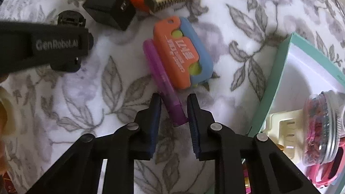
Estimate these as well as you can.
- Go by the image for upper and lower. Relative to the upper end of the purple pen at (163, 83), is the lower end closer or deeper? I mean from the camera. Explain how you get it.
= Ends: lower (181, 125); upper (145, 40)
Axis, upper to lower (right, down, forward): x=0.39, y=0.91, z=-0.09
Result: Closer.
